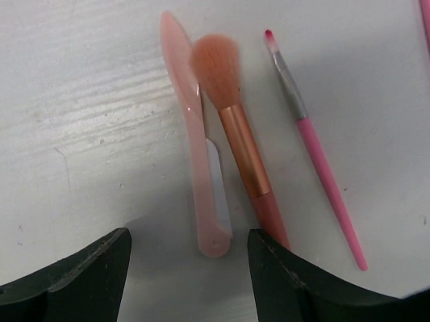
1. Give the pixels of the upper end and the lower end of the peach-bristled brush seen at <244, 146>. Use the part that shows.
<205, 36> and <280, 249>
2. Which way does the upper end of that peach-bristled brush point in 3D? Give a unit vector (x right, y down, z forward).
[-0.36, -0.92, -0.16]
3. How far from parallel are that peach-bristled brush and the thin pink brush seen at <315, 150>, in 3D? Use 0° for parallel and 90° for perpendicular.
6 degrees
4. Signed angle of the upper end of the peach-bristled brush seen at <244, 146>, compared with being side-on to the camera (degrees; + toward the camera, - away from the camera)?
10
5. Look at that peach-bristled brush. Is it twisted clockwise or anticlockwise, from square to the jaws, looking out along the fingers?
anticlockwise
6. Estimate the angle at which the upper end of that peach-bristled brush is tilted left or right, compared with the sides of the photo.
left by 19 degrees
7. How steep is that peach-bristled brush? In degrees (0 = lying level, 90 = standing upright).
1 degree
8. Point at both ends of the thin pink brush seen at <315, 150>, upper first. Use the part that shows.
<265, 30> and <364, 270>
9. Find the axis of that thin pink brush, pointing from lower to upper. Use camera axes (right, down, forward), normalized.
[-0.45, -0.88, -0.15]
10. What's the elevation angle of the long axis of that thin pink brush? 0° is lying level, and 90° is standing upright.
0 degrees
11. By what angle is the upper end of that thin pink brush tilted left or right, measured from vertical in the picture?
left by 22 degrees
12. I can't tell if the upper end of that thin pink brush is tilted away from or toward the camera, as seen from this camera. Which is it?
toward
